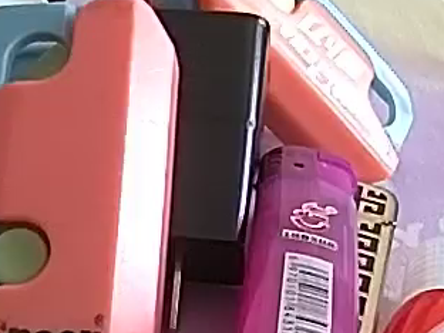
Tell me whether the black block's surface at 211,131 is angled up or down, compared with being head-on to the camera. up
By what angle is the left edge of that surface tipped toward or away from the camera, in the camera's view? 5 degrees toward the camera
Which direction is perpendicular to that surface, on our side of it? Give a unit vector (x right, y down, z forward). x=0.10, y=-0.41, z=-0.91
